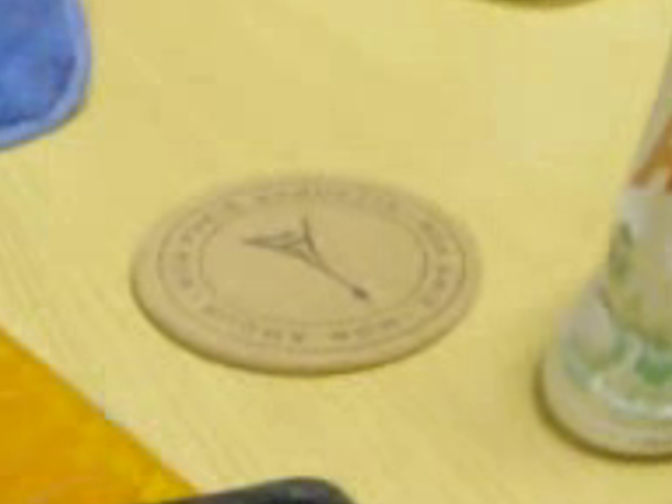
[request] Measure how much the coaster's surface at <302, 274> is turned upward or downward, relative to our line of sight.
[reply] Up by 49°
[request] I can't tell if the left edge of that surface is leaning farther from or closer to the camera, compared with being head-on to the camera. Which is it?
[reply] Closer
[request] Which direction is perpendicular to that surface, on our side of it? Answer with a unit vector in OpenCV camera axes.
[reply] (0.12, -0.77, -0.63)
